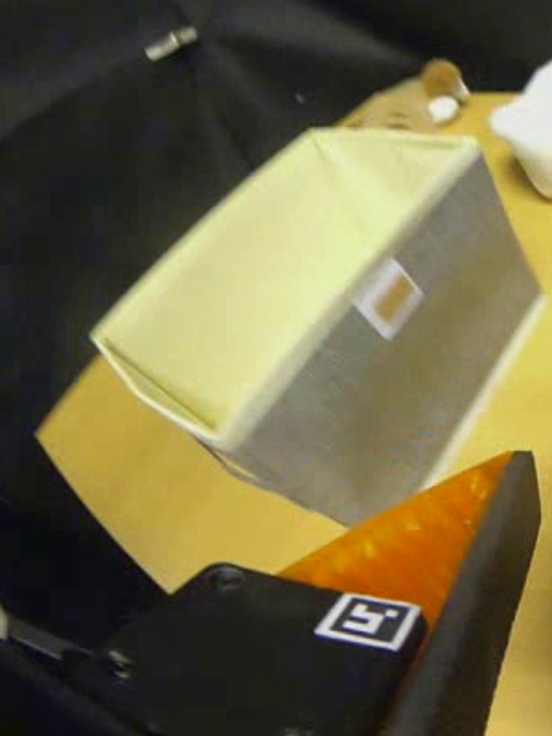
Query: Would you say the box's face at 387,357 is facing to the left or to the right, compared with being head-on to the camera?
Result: To the right.
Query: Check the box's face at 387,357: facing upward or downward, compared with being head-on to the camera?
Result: Downward.
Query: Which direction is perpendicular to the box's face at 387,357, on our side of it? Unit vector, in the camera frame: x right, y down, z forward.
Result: (0.57, 0.27, -0.78)
